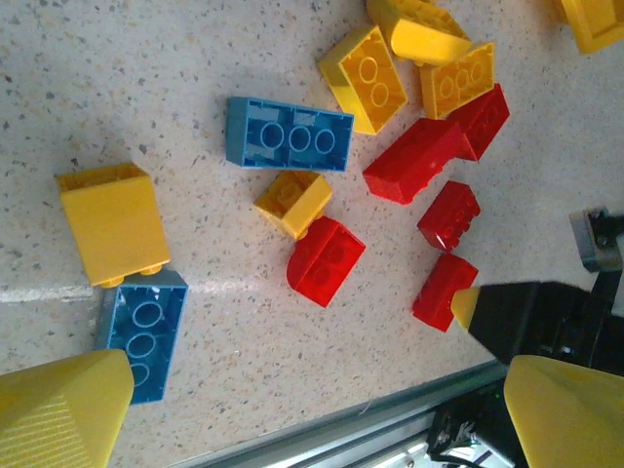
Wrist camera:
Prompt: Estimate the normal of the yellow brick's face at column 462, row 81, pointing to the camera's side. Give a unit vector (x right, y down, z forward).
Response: [0.55, 0.31, -0.77]

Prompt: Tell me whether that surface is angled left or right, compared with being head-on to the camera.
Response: Right.

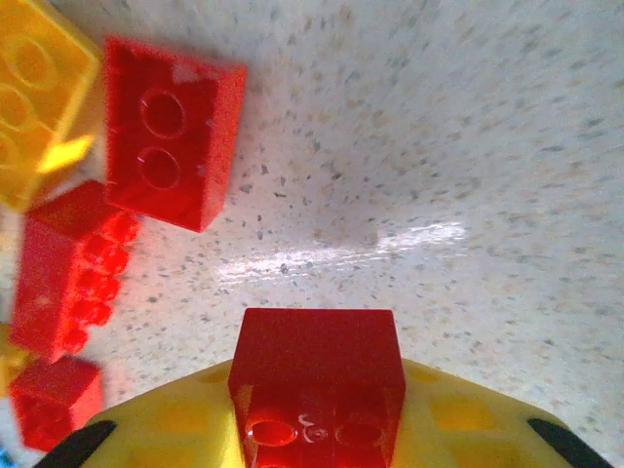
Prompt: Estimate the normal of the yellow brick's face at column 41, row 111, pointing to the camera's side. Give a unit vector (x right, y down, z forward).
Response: [-0.23, 0.40, -0.89]

